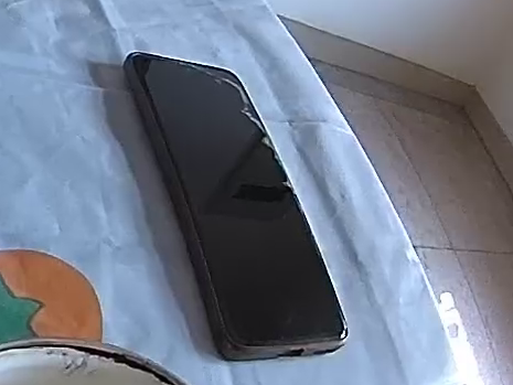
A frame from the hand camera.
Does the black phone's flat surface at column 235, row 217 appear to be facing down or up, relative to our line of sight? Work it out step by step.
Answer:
Normal (right, down, forward): x=0.55, y=-0.63, z=-0.55
Result: up
